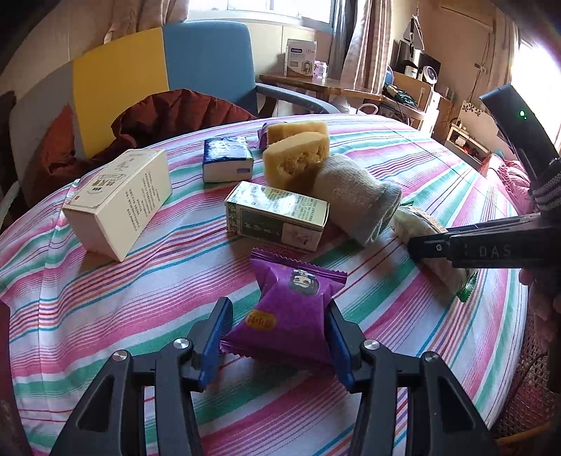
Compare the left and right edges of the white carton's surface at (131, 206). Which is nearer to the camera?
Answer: left
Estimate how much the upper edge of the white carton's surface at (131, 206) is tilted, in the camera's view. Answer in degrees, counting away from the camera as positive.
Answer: -10
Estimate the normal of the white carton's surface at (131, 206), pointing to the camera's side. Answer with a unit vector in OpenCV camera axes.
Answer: (0.98, 0.18, -0.02)
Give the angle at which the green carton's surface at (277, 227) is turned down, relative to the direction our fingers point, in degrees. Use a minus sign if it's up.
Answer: 28
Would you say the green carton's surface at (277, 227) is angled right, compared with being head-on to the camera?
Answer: no
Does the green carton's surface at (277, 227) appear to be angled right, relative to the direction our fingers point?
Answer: no
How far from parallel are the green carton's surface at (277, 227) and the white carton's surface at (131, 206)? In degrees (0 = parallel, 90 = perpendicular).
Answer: 81°
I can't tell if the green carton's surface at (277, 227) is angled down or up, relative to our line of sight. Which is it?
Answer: down
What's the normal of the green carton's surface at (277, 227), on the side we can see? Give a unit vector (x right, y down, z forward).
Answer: (-0.28, 0.59, -0.76)
